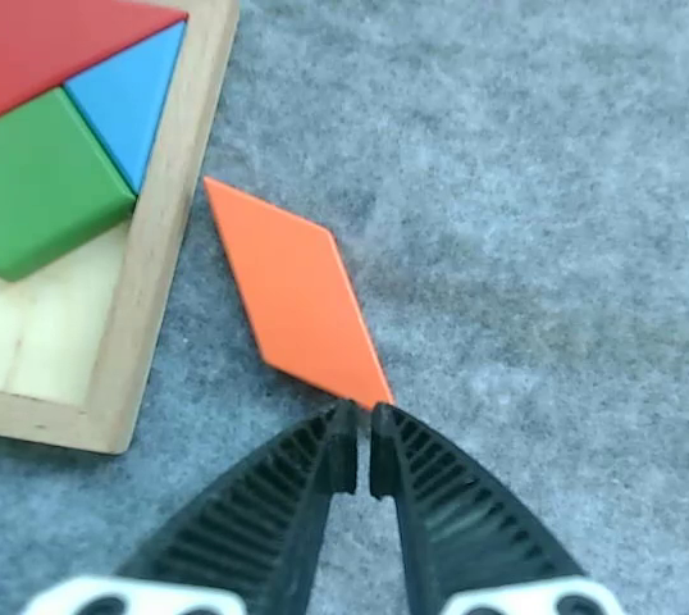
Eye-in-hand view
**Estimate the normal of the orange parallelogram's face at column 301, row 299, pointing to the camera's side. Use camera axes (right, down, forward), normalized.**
(0.00, -0.13, -0.99)

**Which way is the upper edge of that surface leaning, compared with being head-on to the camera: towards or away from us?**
away

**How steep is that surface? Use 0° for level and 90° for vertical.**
4°

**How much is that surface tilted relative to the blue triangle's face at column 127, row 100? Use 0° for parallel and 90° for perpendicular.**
5°

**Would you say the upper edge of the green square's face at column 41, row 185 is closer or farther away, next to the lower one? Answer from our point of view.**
farther away

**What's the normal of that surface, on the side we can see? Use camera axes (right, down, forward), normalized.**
(0.00, -0.20, -0.98)

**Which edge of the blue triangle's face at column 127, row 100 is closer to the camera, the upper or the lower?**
the lower edge

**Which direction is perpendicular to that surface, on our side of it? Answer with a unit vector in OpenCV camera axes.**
(0.01, -0.21, -0.98)

